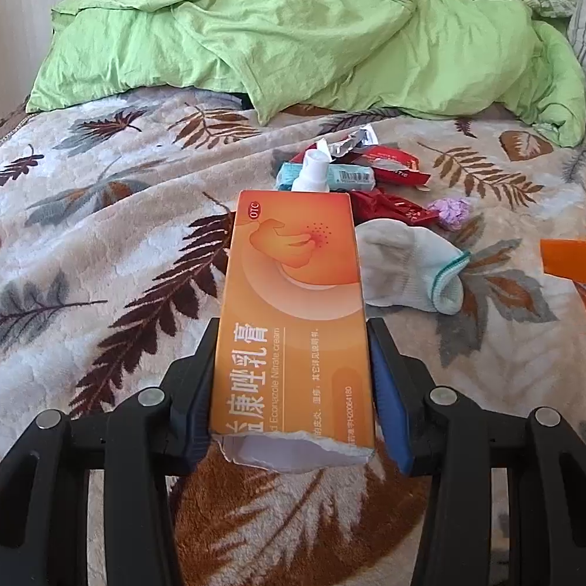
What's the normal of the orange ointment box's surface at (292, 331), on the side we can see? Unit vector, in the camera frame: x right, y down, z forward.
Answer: (0.07, -0.56, -0.83)
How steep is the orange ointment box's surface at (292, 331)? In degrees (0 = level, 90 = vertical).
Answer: 8°
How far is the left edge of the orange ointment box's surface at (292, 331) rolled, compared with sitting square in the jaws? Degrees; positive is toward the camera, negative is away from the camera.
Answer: 4
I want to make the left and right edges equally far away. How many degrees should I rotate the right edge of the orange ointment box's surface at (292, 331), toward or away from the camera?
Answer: turn it 5° toward the camera
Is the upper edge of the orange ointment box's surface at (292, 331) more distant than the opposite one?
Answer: yep
